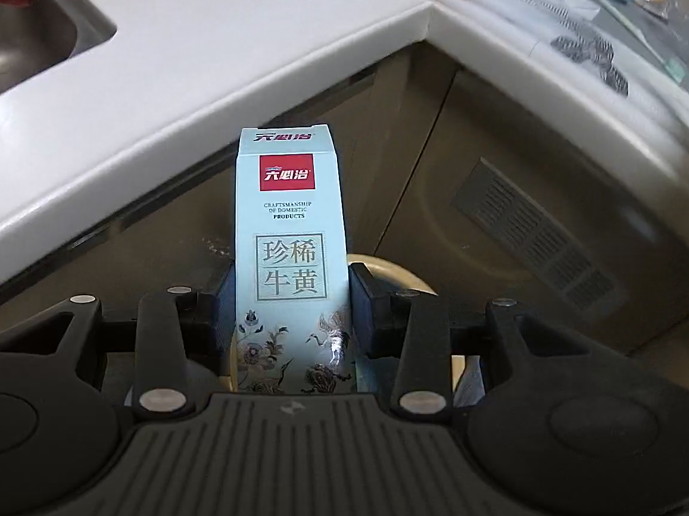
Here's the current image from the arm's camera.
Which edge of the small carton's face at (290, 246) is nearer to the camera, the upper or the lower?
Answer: the lower edge
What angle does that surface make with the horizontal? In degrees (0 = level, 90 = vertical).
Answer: 12°
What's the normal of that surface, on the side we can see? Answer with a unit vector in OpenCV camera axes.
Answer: x=0.11, y=-0.29, z=-0.95
